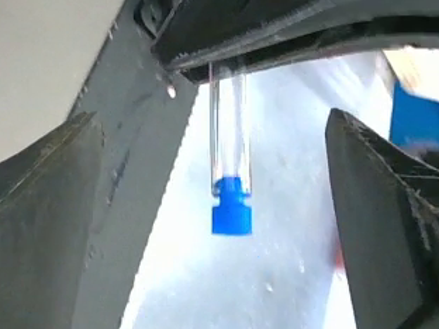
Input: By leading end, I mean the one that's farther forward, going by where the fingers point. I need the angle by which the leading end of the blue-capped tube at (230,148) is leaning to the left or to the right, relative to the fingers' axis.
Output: 0°
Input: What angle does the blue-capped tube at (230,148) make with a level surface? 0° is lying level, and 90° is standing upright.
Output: 7°
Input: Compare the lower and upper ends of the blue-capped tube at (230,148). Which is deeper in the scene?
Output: the upper end
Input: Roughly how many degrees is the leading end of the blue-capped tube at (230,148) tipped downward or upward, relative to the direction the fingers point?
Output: upward by 18°
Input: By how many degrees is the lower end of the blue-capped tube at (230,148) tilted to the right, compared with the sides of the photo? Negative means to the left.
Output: 1
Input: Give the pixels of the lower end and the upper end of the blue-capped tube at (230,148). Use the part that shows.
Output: (232,235) and (229,66)
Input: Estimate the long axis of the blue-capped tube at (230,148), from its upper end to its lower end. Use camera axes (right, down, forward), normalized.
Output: [0.01, 0.98, -0.19]
